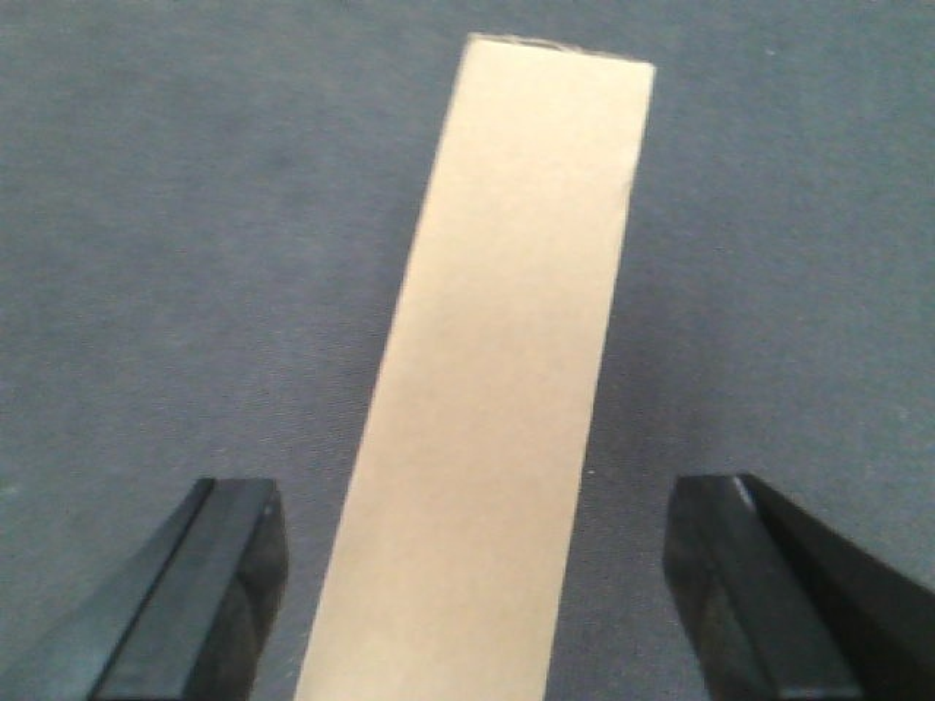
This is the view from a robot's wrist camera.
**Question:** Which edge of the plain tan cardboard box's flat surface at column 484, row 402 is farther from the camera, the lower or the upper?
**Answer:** upper

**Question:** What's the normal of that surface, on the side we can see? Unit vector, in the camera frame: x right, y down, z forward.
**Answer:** (-0.01, -0.27, -0.96)

